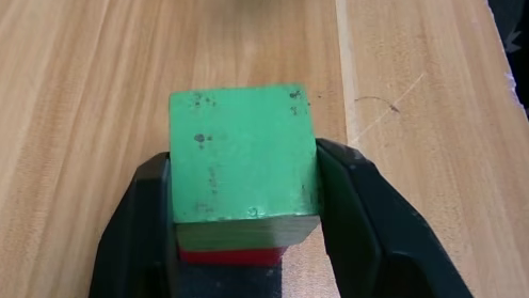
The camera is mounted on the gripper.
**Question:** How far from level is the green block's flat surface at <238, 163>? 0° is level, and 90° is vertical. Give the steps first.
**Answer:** Normal (right, down, forward): [0.11, -0.42, -0.90]
Up: [0.14, -0.47, -0.87]
Result: 4°.

